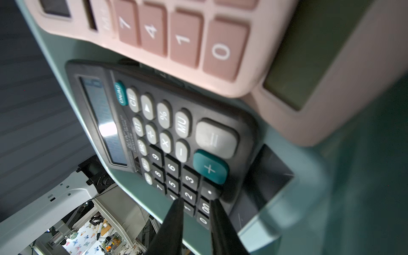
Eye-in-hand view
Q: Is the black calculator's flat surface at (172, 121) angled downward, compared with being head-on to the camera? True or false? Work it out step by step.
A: Normal (right, down, forward): x=-0.45, y=0.45, z=-0.78
Result: true
